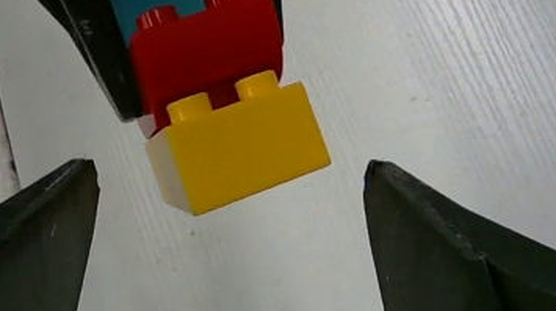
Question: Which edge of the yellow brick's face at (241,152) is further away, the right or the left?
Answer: Right.

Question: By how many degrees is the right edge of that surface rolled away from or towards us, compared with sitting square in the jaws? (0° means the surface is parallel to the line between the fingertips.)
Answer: Away by 10°.

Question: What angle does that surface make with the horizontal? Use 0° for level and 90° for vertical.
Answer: 24°.

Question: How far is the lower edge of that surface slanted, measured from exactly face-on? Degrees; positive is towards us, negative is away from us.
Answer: 4

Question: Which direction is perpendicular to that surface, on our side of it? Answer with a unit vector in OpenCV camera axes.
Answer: (0.24, -0.07, -0.97)

